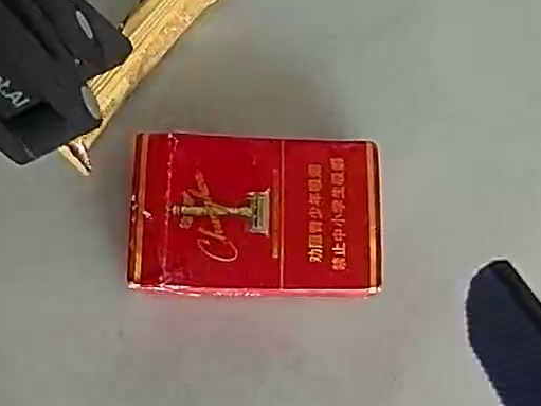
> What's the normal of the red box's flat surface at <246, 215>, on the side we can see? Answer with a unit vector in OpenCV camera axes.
[0.08, -0.21, -0.97]
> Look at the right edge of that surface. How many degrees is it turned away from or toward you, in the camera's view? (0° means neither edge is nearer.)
3 degrees away
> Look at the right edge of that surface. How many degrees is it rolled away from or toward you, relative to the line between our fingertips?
0 degrees
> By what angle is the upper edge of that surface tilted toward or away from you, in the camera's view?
11 degrees away
